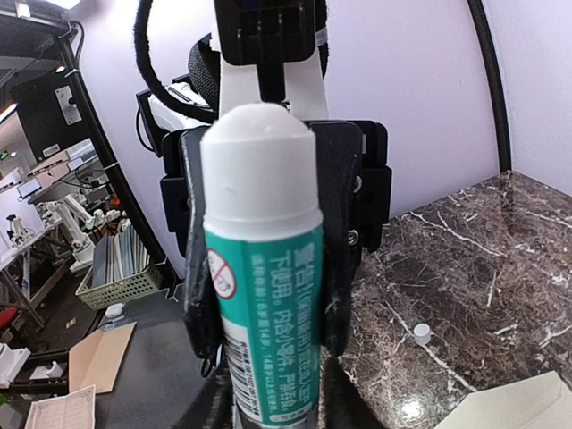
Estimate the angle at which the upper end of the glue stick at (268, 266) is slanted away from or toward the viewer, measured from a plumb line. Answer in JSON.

{"direction": "away", "degrees": 3}

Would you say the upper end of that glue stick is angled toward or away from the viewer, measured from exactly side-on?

toward

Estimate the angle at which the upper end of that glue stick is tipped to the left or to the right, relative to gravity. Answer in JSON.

{"direction": "right", "degrees": 17}

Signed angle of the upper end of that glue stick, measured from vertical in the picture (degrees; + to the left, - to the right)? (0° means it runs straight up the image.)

5

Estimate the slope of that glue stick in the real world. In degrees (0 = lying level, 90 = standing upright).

72 degrees

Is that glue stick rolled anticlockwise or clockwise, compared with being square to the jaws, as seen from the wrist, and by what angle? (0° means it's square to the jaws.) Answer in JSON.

{"direction": "anticlockwise", "degrees": 3}

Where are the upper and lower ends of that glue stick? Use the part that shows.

(256, 104) and (283, 428)

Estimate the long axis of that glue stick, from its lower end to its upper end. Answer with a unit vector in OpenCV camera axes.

(-0.06, -0.96, -0.27)

